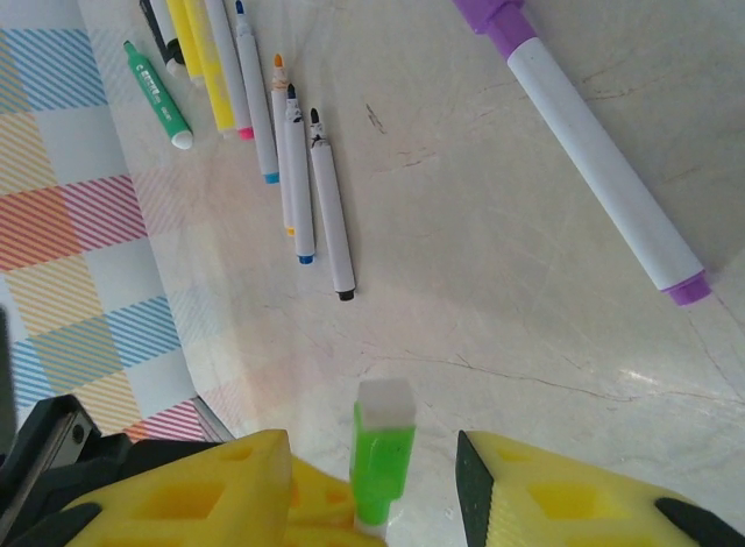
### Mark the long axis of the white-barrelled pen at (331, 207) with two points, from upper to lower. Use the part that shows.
(314, 108) and (346, 300)

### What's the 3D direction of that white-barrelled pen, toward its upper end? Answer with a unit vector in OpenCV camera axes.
[-0.14, -0.95, -0.29]

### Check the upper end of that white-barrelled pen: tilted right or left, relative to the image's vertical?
left

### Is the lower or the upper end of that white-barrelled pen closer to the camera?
upper

